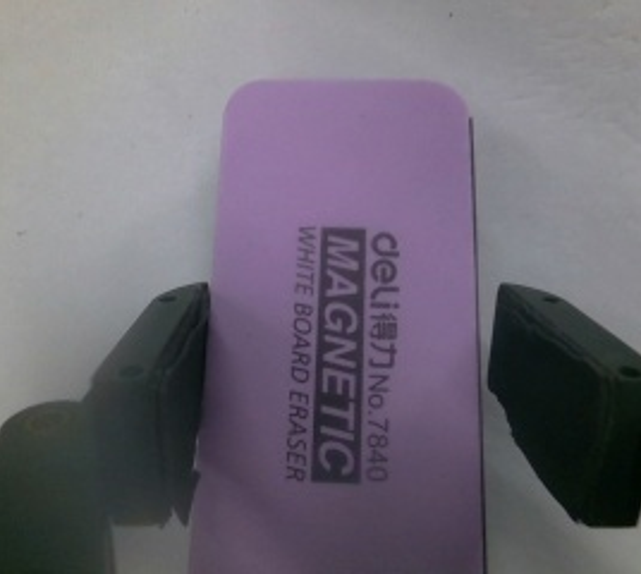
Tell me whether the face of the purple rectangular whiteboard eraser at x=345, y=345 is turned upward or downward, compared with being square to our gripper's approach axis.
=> Up
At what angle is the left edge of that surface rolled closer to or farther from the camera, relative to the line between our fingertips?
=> Farther by 5°
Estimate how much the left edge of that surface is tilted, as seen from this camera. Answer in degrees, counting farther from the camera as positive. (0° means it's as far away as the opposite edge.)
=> 0
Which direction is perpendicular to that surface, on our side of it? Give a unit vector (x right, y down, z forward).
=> [-0.05, -0.16, -0.99]
